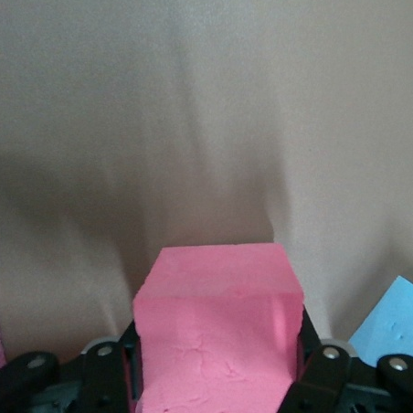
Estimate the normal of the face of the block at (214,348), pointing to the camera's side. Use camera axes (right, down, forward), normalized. (-0.05, 0.20, -0.98)
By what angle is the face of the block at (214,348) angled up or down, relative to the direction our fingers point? down by 5 deg
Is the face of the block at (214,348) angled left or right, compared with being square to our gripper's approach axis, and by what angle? right by 3 deg
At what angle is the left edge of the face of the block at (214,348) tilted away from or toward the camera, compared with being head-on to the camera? away from the camera by 2 deg
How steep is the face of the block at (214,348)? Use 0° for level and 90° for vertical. 7 deg
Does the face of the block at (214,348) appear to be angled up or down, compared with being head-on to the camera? down
